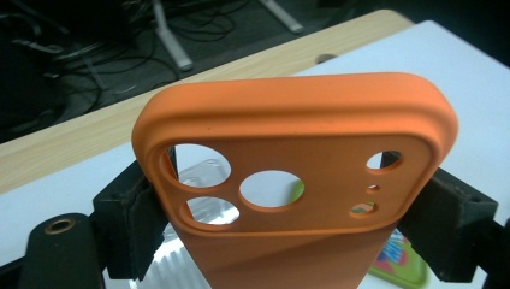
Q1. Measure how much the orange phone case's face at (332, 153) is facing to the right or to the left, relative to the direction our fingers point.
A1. Left by 1°

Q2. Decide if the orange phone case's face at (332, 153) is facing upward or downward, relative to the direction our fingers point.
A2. Down

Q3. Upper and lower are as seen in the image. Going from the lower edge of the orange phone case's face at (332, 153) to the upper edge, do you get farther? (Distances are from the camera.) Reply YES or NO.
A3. NO

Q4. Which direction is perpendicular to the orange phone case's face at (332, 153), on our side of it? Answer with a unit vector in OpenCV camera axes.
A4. x=-0.01, y=0.66, z=-0.75

